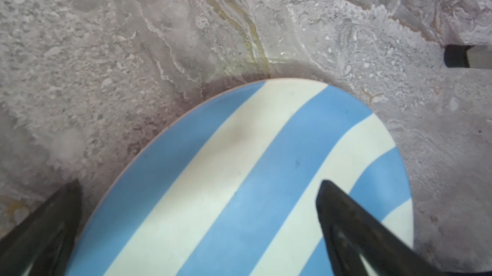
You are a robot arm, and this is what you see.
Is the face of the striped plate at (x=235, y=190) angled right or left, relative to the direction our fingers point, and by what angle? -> right by 21 degrees
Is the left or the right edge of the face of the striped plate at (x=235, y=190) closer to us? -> left
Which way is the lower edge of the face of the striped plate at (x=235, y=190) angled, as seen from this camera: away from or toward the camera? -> away
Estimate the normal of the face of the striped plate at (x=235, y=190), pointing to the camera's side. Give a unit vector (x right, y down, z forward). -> (0.51, 0.34, -0.79)
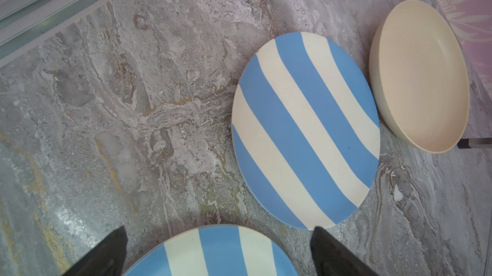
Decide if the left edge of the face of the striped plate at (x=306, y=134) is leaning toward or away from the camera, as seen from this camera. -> toward
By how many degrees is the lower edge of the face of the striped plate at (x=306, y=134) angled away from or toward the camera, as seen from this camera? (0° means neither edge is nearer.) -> toward by 5 degrees
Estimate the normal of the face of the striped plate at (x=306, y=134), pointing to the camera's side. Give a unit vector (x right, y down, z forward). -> (0.44, -0.04, -0.90)
